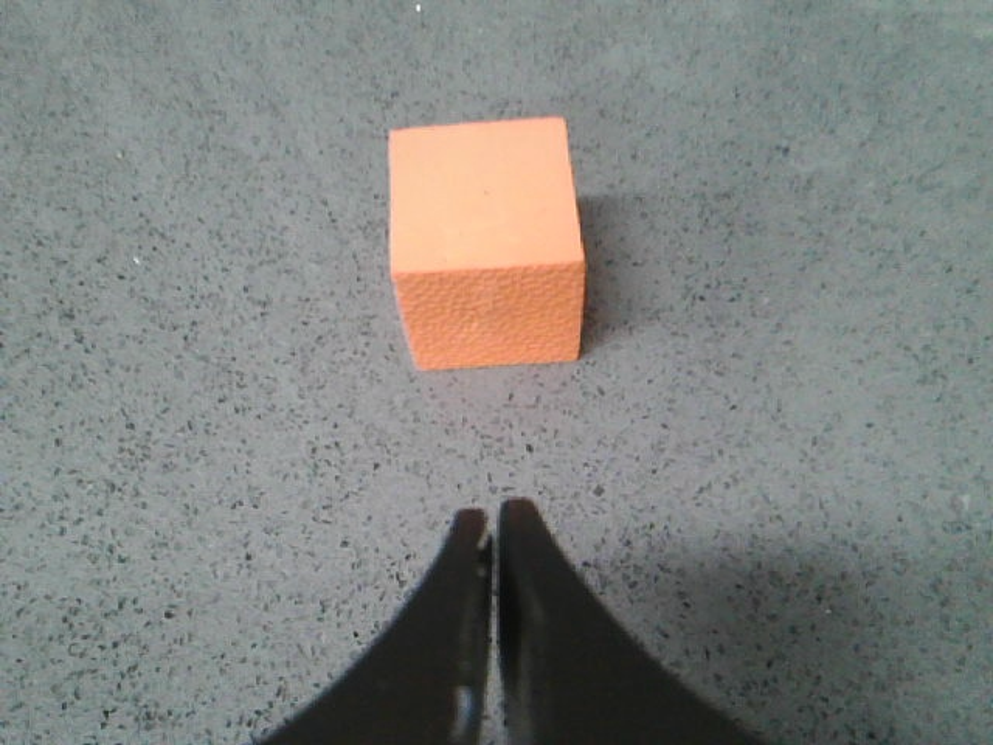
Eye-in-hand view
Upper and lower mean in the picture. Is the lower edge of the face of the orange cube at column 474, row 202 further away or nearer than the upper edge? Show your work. Normal (right, down, forward): [-0.04, -0.51, -0.86]
Result: Nearer
